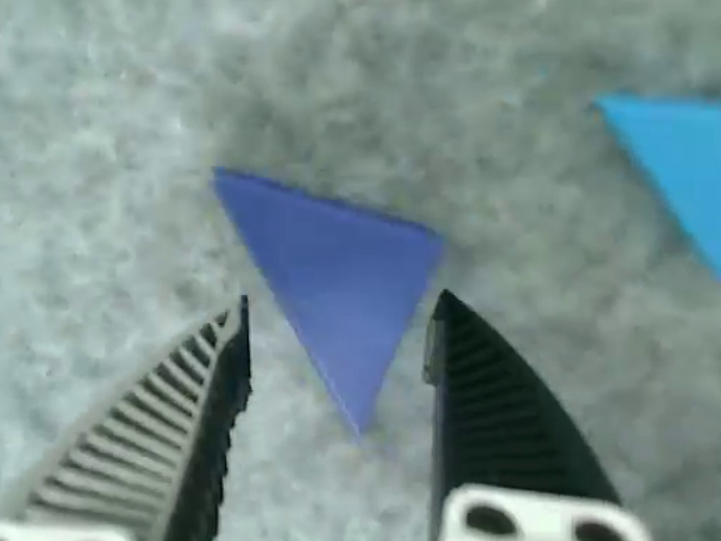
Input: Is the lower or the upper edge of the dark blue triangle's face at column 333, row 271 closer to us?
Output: Upper.
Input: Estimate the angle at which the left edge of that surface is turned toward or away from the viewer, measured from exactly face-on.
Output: 3° toward.
